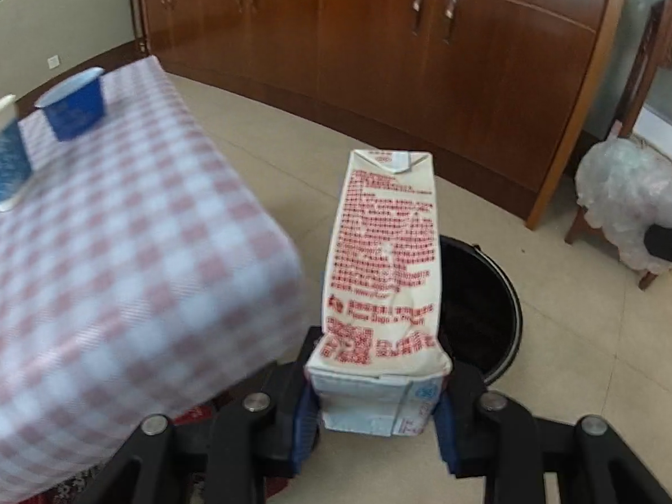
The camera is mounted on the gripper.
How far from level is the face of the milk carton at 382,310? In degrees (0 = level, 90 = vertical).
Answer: 6 deg.
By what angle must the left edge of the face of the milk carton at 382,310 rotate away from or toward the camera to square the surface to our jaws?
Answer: 0 deg.
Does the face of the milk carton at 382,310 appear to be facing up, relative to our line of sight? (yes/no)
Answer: Yes.
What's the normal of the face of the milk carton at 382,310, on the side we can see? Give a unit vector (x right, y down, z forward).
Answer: [-0.06, -0.72, -0.69]
